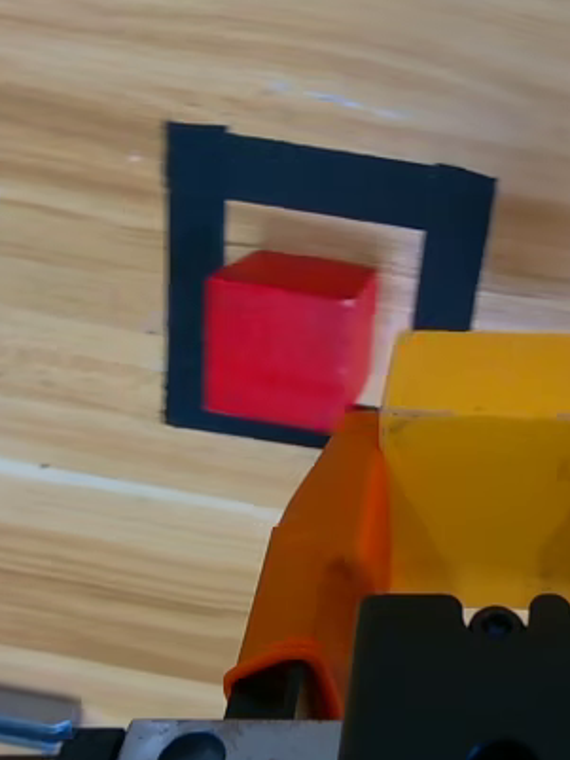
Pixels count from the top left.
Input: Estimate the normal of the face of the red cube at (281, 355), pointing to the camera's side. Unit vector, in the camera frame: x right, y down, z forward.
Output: x=-0.30, y=0.39, z=-0.87
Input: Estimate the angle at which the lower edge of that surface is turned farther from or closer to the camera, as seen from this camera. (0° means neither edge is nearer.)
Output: farther by 22 degrees
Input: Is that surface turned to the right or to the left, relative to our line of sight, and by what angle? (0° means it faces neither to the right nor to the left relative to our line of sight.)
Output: left by 19 degrees
